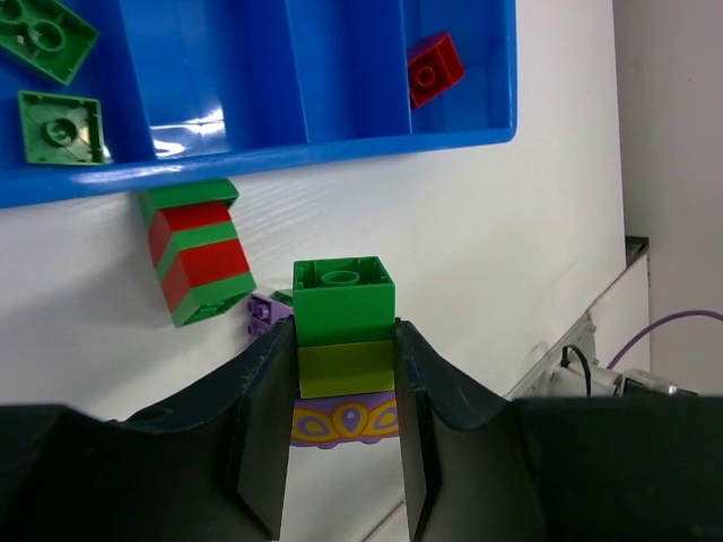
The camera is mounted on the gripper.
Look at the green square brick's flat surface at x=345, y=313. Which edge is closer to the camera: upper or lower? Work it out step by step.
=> Normal (right, down, forward): x=0.11, y=0.26, z=-0.96
Result: Upper.
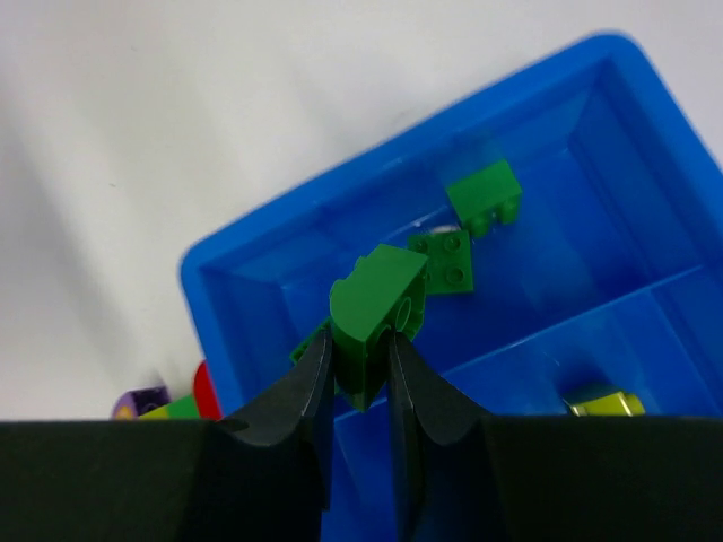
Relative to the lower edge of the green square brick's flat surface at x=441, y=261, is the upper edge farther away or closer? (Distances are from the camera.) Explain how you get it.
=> Normal (right, down, forward): x=-0.24, y=-0.12, z=-0.96
Result: Farther away.
